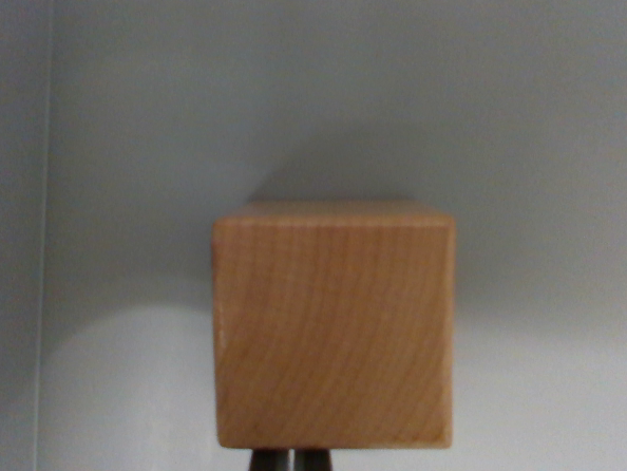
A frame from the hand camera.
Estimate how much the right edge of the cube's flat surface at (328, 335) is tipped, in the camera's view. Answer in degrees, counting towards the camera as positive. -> -2
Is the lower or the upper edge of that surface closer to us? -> upper
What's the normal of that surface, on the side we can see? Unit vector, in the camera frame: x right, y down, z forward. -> (0.01, 0.14, -0.99)
